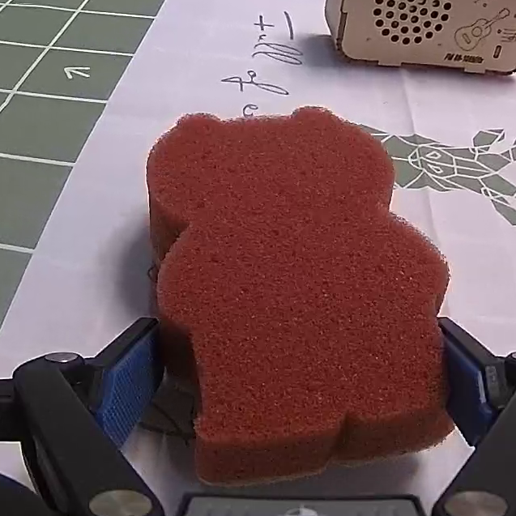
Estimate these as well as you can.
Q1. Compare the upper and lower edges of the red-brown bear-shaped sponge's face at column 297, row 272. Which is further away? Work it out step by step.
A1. Normal (right, down, forward): (0.03, -0.62, -0.78)
Result: Upper

